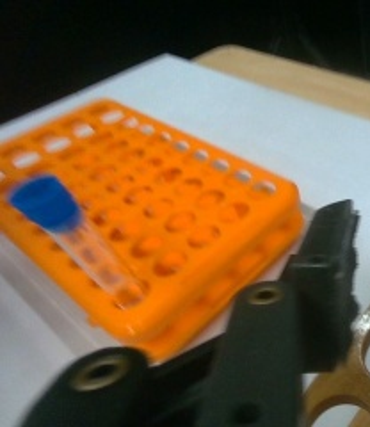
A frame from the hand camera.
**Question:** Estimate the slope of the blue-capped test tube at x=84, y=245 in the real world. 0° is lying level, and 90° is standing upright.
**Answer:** 86°

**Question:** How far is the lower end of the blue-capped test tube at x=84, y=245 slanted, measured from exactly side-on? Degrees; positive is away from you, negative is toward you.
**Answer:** 40

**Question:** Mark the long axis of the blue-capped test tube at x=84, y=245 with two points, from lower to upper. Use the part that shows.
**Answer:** x=135, y=303 and x=26, y=181

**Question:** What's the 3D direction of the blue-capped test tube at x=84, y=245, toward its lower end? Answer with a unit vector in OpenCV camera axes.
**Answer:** (0.32, 0.68, 0.66)

